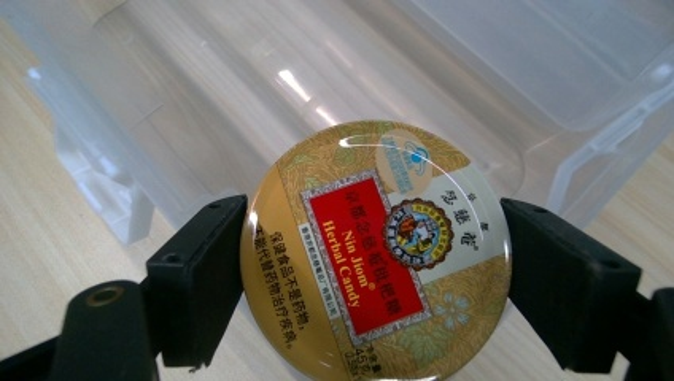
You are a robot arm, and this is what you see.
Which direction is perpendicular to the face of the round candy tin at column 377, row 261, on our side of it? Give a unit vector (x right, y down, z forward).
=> (0.01, -0.20, -0.98)
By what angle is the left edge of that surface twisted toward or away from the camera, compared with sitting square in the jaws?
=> 0 degrees
